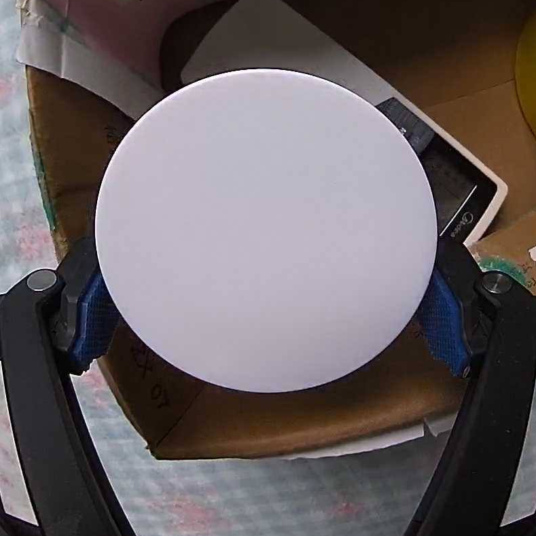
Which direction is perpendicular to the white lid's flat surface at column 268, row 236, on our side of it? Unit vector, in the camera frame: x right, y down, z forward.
[-0.05, 0.30, -0.95]

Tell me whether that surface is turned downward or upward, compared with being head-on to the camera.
Down.

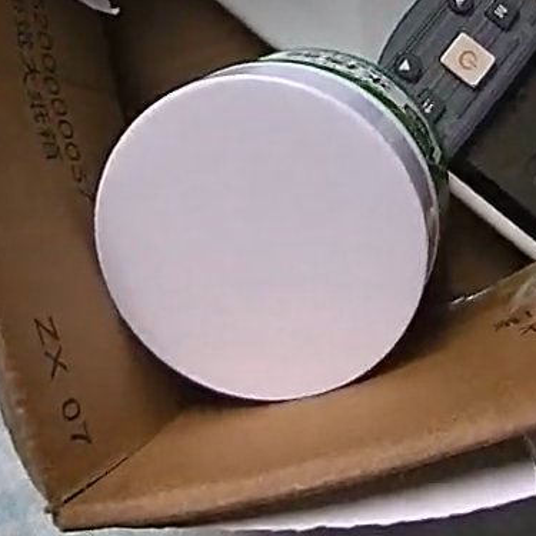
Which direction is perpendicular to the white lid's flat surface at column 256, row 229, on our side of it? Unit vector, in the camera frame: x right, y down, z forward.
[-0.24, 0.31, -0.92]

